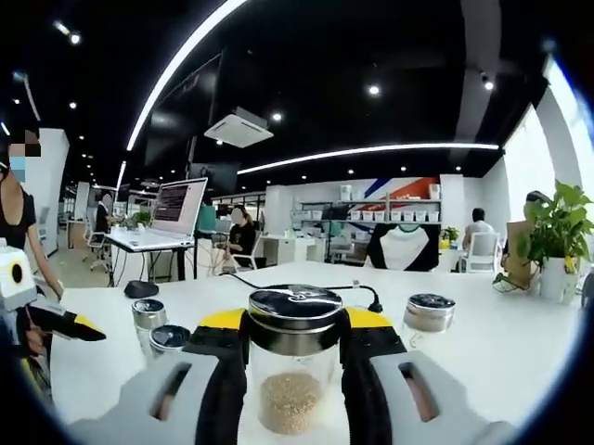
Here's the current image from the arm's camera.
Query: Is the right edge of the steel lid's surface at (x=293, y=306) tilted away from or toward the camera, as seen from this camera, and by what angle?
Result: 5° away
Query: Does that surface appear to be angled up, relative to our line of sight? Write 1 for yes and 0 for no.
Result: 1
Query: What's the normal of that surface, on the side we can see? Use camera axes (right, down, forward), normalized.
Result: x=0.04, y=-0.99, z=-0.10
